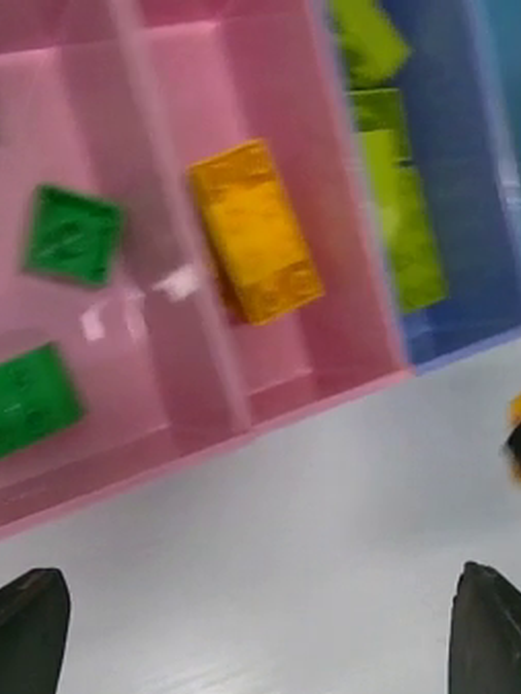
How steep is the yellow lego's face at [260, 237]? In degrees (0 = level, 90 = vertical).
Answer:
1°
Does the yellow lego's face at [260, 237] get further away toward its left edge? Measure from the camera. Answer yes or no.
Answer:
no
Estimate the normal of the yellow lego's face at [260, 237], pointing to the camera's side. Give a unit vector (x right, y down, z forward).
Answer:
(0.47, -0.05, -0.88)
